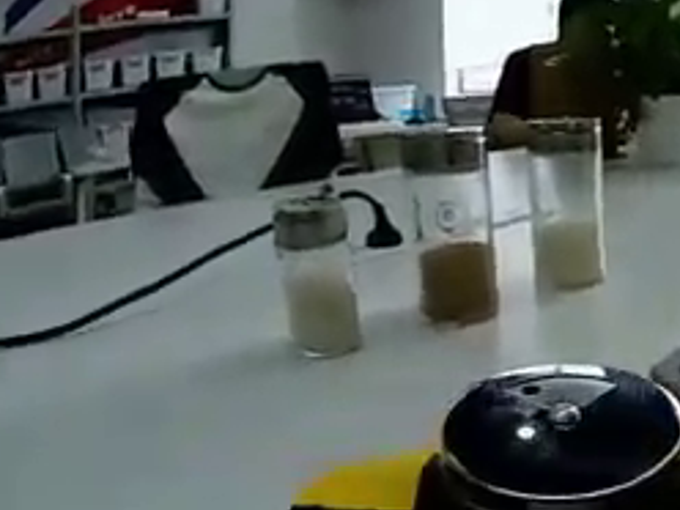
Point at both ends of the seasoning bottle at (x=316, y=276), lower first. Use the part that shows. (x=332, y=355) and (x=304, y=196)
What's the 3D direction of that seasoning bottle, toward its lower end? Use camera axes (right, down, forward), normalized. (0.14, 0.96, 0.26)
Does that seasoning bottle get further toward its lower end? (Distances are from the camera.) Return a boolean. True
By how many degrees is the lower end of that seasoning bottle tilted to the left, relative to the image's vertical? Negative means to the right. -10
